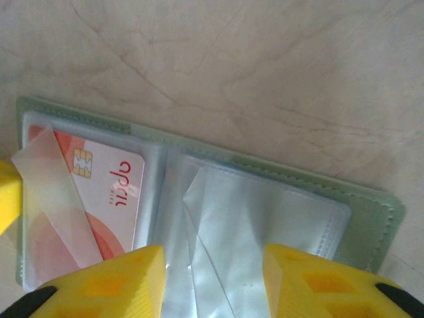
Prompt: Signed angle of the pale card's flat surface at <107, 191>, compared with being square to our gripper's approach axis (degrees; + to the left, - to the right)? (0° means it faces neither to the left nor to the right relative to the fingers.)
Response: 13

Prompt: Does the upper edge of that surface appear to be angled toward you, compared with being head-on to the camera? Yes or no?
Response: Yes.

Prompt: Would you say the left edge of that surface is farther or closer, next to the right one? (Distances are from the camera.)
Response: Farther.

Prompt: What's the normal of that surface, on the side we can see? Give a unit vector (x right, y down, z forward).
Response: (-0.22, 0.21, -0.95)

